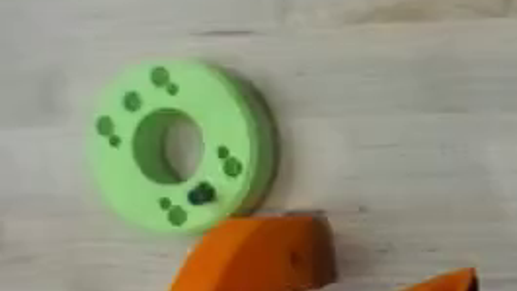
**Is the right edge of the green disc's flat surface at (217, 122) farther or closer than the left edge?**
Closer.

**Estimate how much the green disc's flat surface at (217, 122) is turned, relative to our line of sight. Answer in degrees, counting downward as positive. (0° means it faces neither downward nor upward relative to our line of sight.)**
-6

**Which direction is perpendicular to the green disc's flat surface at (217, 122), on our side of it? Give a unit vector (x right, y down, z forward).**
x=-0.53, y=-0.06, z=-0.85

